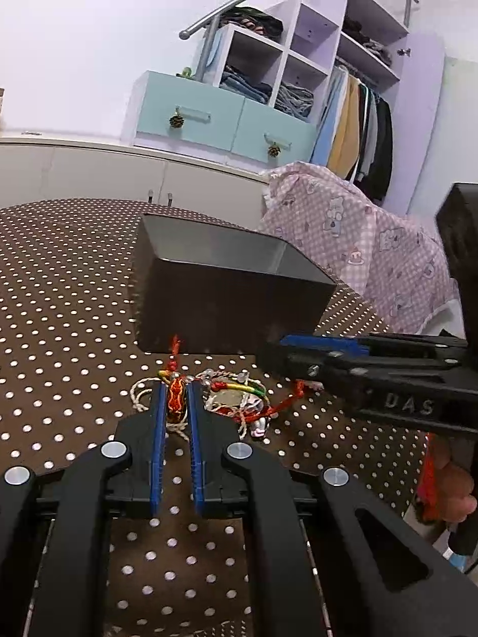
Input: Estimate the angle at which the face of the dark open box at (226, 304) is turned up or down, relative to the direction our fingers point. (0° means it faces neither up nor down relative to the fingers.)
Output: down by 20°
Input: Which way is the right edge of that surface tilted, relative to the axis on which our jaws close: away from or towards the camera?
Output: away
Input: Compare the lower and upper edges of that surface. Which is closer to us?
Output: upper
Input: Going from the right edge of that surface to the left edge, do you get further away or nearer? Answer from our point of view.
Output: nearer
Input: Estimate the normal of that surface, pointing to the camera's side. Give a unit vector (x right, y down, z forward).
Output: (0.36, 0.58, -0.73)
